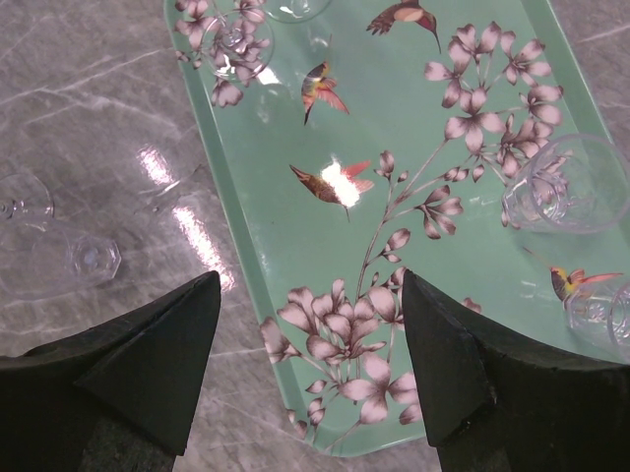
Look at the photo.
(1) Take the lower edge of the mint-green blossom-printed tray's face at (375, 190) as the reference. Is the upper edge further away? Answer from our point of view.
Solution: yes
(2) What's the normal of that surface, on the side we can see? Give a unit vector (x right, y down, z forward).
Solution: x=-0.13, y=-0.08, z=-0.99
